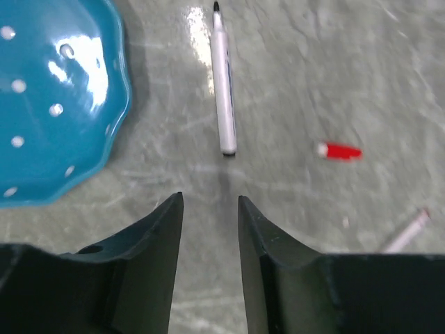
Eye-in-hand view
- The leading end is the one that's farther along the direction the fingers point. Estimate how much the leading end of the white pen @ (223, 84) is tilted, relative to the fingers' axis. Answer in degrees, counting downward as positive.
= -59
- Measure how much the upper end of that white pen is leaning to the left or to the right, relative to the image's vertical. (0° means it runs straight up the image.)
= To the left by 5 degrees
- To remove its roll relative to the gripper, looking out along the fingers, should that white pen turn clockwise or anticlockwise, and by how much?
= Turn it clockwise by 7 degrees
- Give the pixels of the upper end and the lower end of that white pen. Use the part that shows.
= (216, 1) and (229, 155)
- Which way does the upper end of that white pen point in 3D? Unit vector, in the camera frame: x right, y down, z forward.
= (-0.09, -0.94, -0.32)
